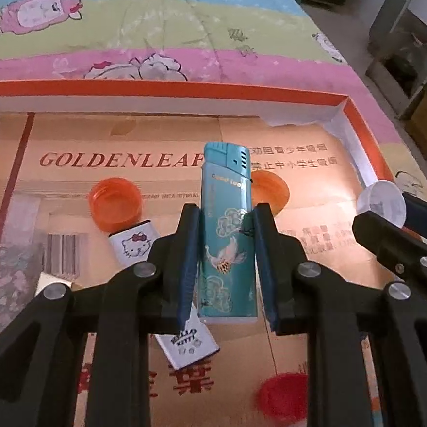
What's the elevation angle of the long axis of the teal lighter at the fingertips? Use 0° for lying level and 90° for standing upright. 8 degrees.
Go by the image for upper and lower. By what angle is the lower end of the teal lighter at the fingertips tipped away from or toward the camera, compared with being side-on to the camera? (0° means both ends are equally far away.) 18 degrees toward.
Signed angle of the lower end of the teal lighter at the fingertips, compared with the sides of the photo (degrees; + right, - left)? 0
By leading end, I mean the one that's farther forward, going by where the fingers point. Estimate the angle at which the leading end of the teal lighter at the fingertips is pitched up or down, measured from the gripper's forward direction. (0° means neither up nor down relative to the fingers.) 40 degrees up.
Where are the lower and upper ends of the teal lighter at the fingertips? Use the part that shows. (227, 322) and (226, 141)
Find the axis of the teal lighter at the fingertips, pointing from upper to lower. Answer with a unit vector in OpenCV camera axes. (-0.02, 0.94, -0.34)
